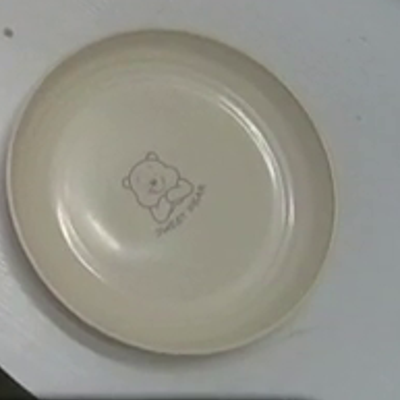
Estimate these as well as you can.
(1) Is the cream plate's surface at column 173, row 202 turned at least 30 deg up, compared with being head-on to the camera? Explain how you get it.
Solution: Normal (right, down, forward): x=0.36, y=-0.23, z=-0.91
Result: No.
